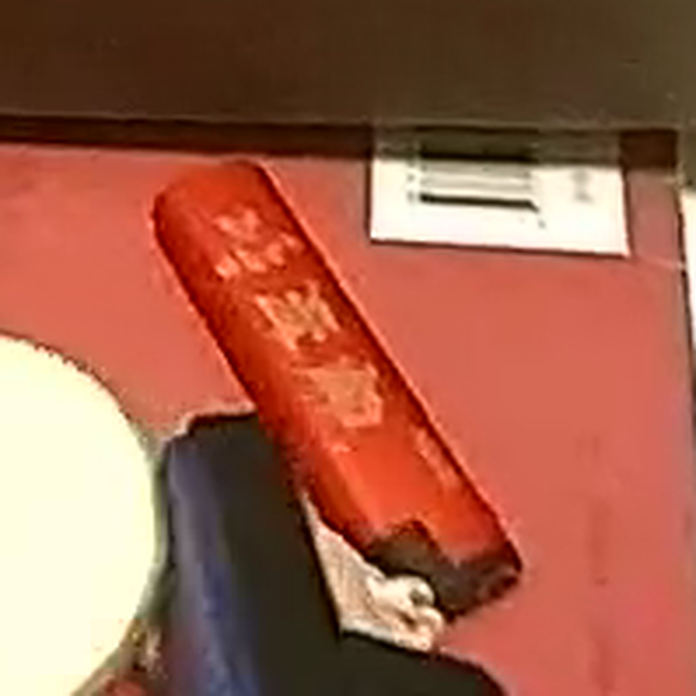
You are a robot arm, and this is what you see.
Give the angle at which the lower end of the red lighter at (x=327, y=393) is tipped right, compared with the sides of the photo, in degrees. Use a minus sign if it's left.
33

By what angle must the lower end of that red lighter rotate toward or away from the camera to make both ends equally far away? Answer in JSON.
{"turn": "away", "degrees": 28}

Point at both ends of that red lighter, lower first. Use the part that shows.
(x=470, y=613) and (x=183, y=172)

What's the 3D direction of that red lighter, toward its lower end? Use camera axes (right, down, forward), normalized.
x=0.49, y=0.73, z=-0.47

